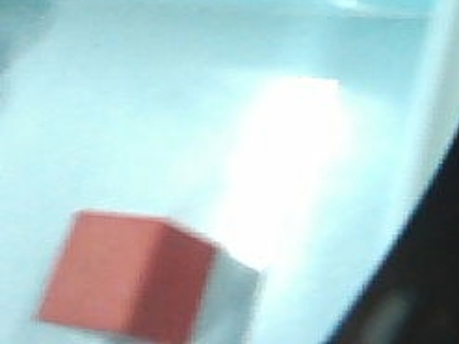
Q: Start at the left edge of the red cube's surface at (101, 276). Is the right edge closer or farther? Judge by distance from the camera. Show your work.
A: Normal (right, down, forward): (-0.47, -0.36, -0.81)
Result: Closer.
